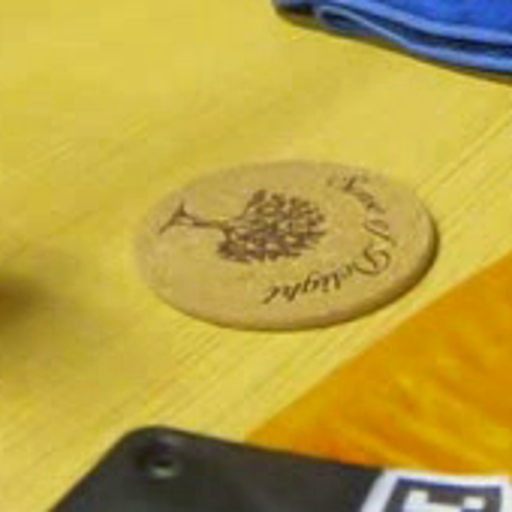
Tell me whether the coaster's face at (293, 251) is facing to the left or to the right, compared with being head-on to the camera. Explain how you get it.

Normal (right, down, forward): (-0.19, -0.77, -0.61)
Result: Left.

